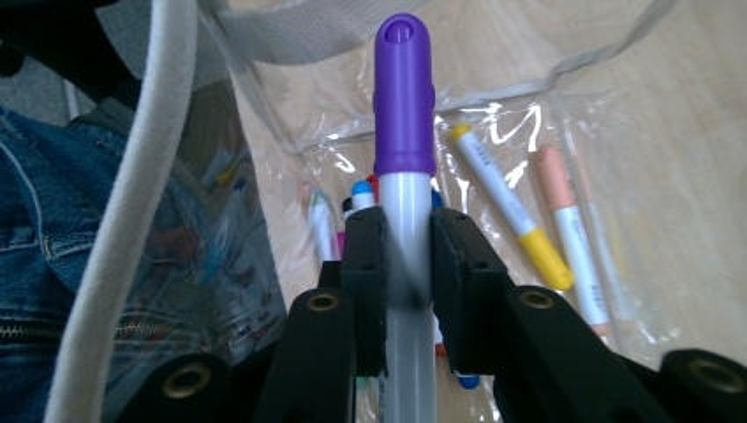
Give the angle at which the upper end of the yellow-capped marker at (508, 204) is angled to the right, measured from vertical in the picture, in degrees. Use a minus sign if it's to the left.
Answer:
-34
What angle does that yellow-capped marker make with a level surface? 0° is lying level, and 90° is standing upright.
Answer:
1 deg
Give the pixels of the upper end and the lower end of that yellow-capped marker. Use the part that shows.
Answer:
(455, 125) and (566, 289)
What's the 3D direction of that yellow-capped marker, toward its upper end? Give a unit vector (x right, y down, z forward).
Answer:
(-0.52, -0.84, 0.13)
